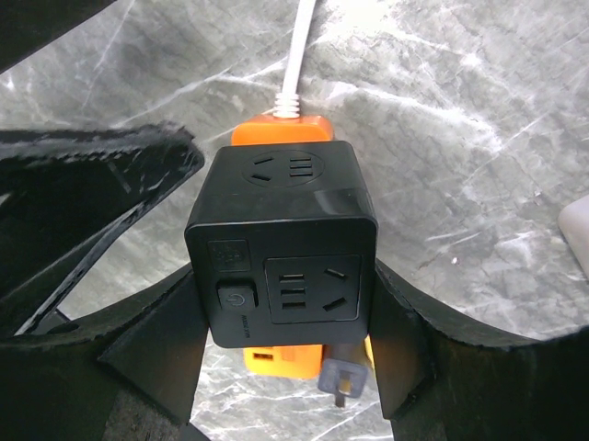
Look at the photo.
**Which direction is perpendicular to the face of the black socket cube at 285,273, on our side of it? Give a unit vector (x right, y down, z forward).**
x=0.00, y=0.51, z=-0.86

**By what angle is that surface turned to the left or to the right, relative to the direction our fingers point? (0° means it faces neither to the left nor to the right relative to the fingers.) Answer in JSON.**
{"direction": "right", "degrees": 2}

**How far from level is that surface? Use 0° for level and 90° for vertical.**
11°

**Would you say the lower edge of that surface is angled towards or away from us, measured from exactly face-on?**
Away

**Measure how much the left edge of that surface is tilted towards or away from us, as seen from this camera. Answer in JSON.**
{"direction": "away", "degrees": 2}

